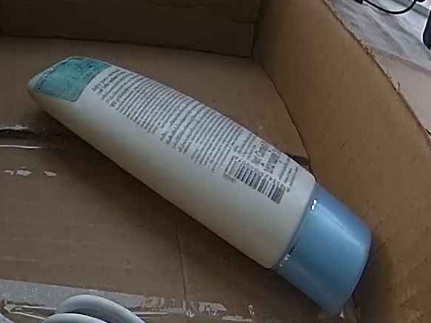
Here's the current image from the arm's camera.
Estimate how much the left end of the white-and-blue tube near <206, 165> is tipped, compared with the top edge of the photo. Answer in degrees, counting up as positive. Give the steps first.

Ends: left <39, 61>; right <355, 289>
Result: 36

